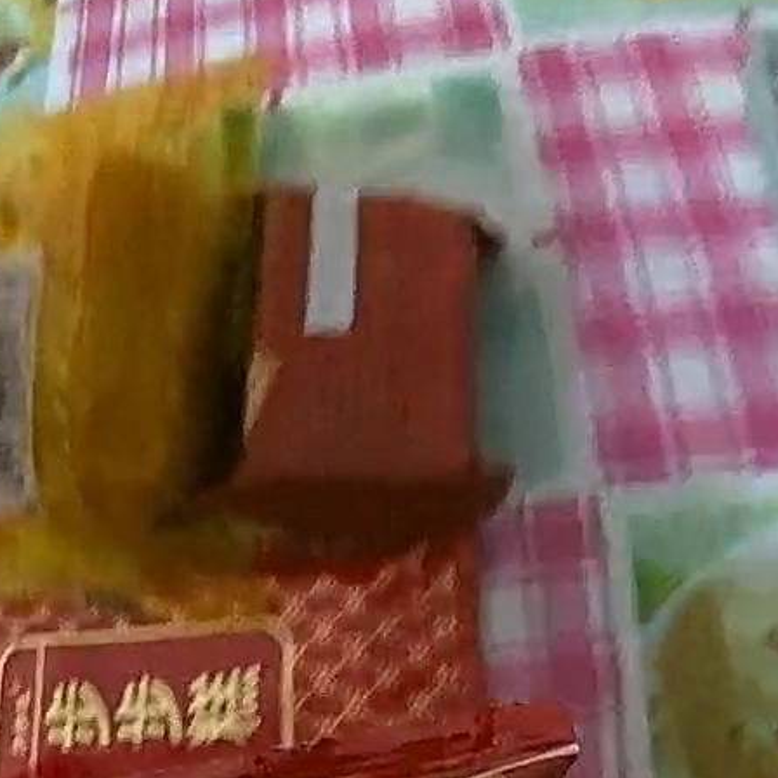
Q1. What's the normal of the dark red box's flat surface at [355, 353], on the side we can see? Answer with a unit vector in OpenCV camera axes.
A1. [-0.01, -0.43, -0.90]

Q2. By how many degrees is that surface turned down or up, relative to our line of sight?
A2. up by 27 degrees

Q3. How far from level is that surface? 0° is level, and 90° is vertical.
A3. 12 degrees

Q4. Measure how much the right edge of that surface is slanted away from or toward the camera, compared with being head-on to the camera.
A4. toward the camera by 3 degrees

